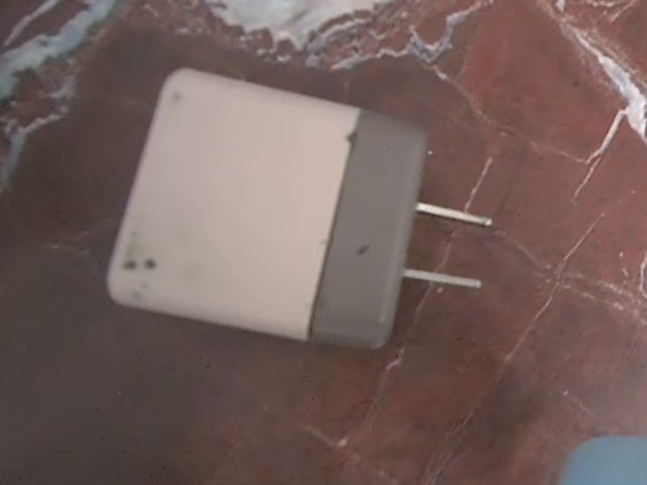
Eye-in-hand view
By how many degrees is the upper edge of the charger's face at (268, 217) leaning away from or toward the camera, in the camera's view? Away by 7 deg
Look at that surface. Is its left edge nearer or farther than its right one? Farther
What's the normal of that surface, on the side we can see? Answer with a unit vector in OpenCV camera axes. x=-0.11, y=-0.09, z=-0.99
